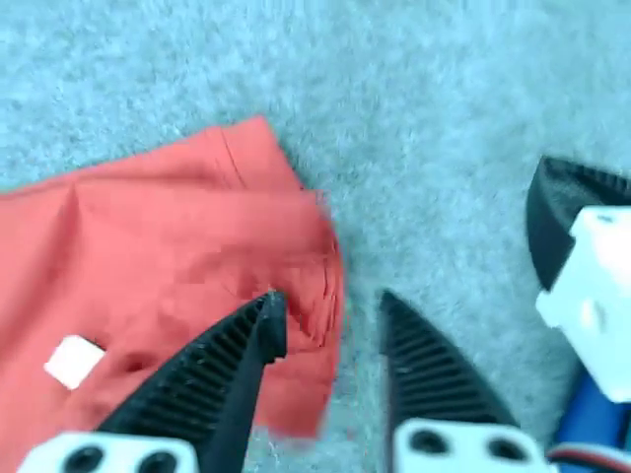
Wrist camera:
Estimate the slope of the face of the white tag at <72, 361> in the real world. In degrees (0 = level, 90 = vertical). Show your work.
Normal (right, down, forward): [0.19, -0.08, -0.98]
Up: [0.25, -0.07, -0.97]
Result: 3°
